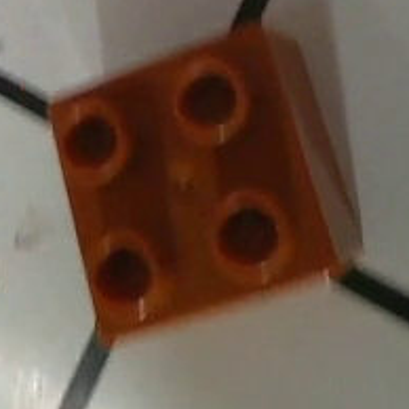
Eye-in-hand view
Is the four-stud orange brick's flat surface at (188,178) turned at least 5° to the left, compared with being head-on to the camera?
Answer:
yes
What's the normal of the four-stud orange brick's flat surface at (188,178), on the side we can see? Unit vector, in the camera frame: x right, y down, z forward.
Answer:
(-0.35, 0.11, -0.93)
